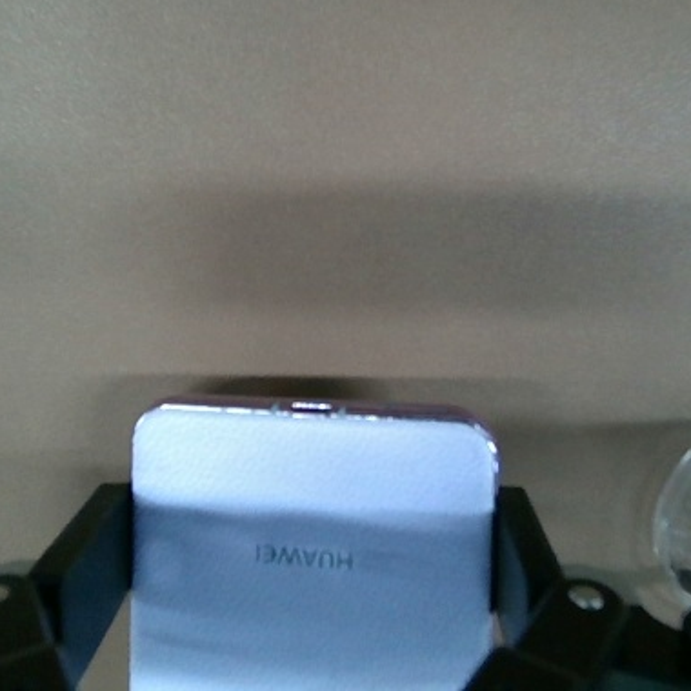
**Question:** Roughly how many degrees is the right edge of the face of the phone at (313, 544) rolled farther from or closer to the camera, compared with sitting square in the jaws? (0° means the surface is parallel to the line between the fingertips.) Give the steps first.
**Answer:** Normal (right, down, forward): [-0.09, 0.13, -0.99]
Line between the fingertips: [1.00, -0.01, -0.02]
Result: 4 degrees closer

